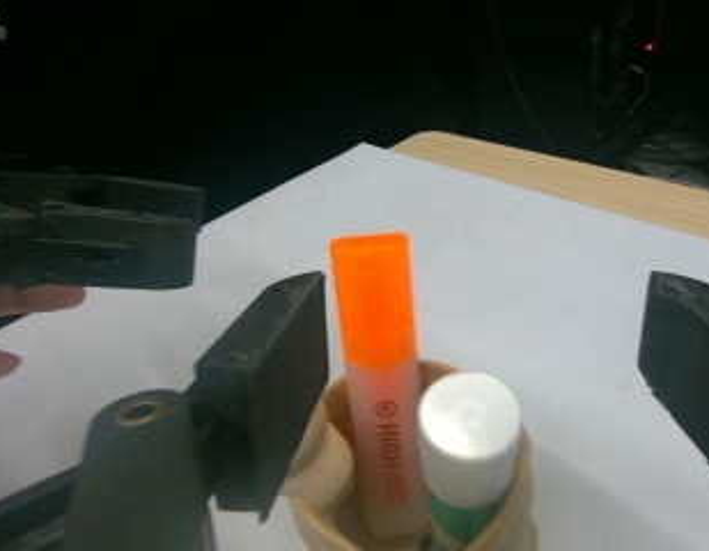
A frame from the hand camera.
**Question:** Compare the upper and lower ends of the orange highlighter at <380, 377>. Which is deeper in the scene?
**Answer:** The lower end

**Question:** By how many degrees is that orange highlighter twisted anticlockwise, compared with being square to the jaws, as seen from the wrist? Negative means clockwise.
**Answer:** 1

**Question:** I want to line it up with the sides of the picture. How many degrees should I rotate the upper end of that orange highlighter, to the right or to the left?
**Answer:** Turn it to the right by 4°

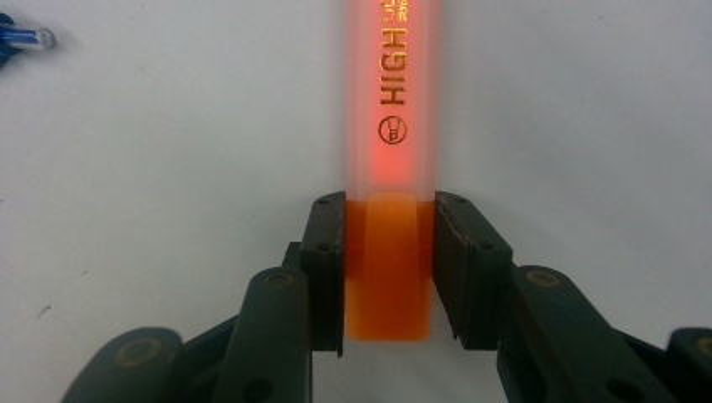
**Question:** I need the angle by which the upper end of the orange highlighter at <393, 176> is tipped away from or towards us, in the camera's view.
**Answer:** Towards us by 7°

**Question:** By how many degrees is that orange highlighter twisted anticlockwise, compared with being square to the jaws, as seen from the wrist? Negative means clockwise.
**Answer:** -1

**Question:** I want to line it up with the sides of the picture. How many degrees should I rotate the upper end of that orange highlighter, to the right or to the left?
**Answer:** Turn it to the left by 2°

